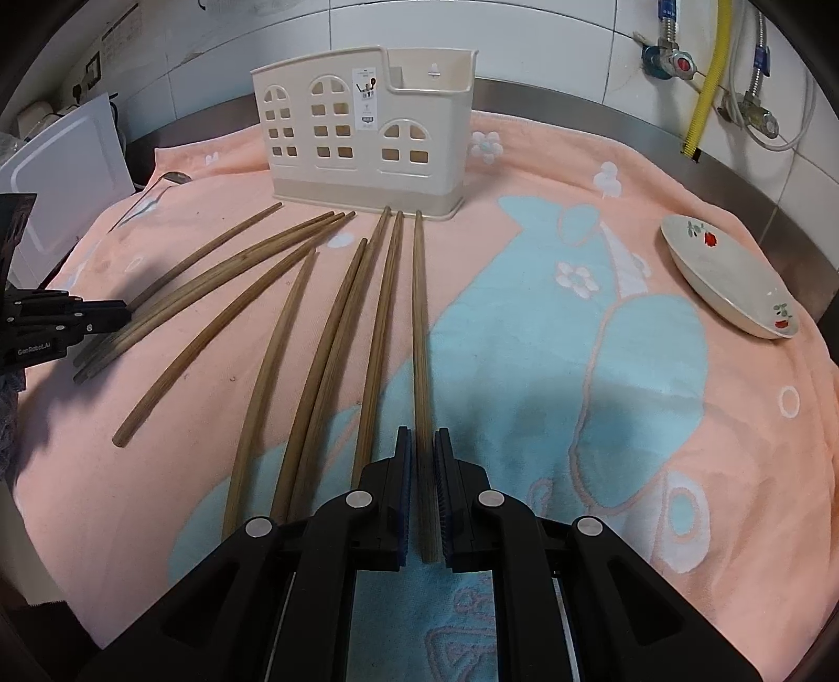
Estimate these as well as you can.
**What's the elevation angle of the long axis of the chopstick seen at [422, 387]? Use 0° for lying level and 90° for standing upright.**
1°

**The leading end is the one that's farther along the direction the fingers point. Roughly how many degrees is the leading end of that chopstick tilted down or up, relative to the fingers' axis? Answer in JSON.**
{"direction": "up", "degrees": 37}

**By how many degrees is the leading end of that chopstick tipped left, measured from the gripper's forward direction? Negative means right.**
2

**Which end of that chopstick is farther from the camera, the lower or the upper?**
upper

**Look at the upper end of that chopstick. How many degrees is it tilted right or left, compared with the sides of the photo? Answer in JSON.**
{"direction": "left", "degrees": 2}

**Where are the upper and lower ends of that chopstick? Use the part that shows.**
[416, 211] and [427, 562]

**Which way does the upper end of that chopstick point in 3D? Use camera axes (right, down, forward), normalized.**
(-0.02, -0.75, 0.66)

